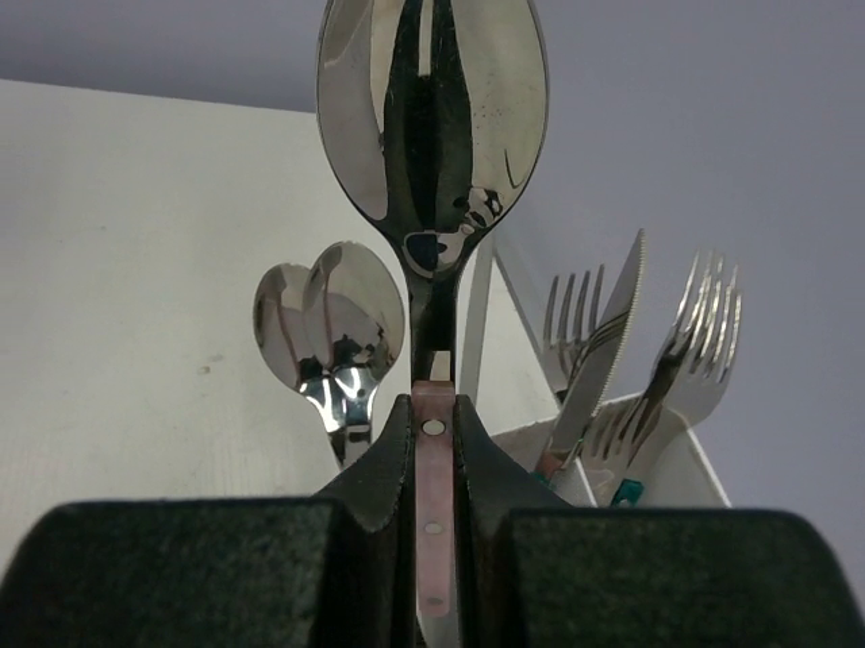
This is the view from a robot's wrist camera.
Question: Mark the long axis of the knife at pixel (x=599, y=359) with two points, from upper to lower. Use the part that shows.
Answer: (x=650, y=232) and (x=548, y=482)

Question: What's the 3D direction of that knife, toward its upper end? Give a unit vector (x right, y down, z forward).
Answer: [0.34, -0.93, -0.11]

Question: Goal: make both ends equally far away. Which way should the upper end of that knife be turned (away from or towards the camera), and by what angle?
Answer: turn it away from the camera by 3°

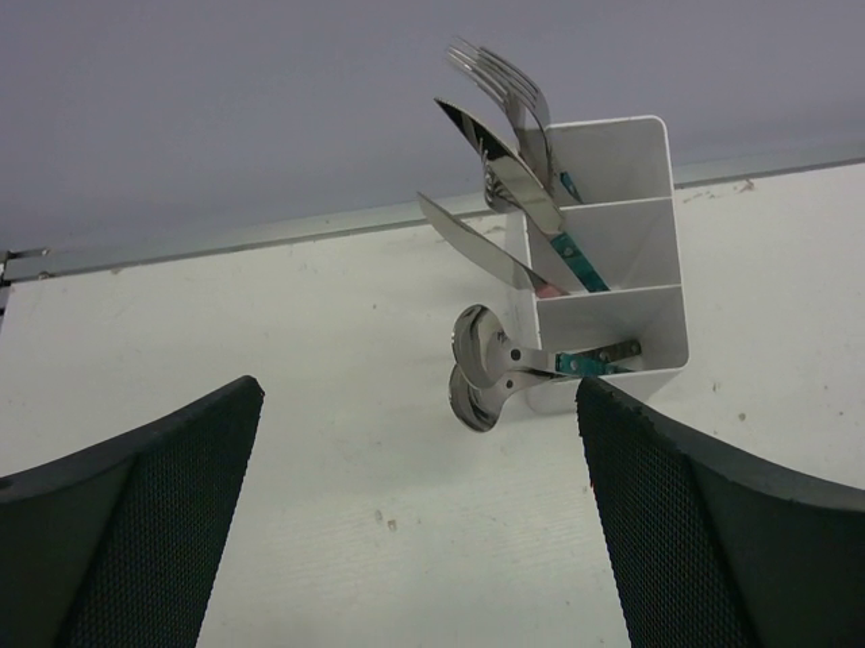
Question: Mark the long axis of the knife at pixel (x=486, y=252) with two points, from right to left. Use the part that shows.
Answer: (x=559, y=303) and (x=412, y=202)

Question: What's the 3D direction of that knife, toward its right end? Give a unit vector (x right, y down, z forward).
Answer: [0.64, 0.29, 0.72]

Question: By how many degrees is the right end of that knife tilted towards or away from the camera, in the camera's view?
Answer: away by 49°

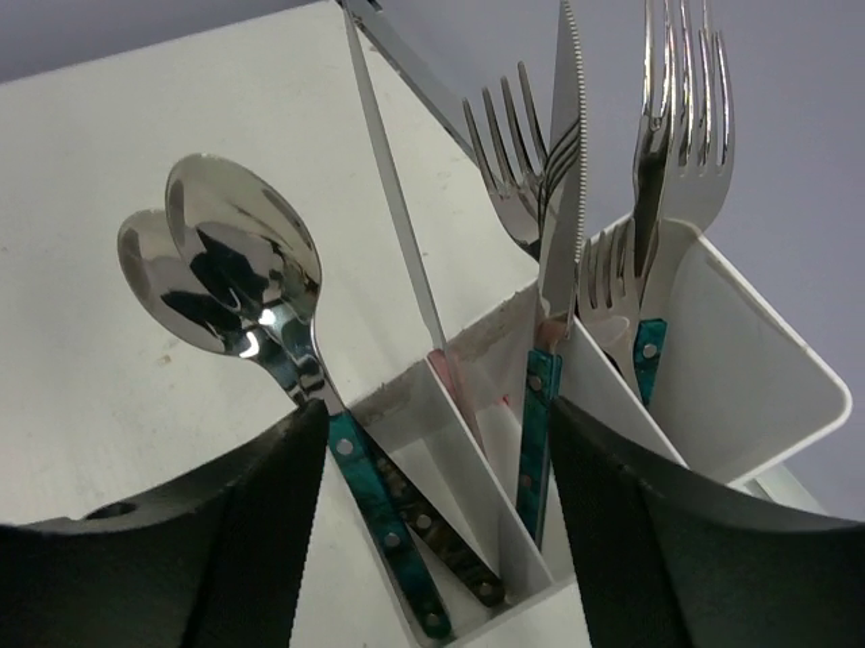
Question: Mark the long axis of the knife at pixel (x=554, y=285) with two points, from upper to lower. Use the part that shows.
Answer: (x=585, y=0) and (x=524, y=543)

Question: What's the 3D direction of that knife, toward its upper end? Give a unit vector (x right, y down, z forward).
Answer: [0.03, -0.94, -0.34]

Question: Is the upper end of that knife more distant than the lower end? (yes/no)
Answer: no

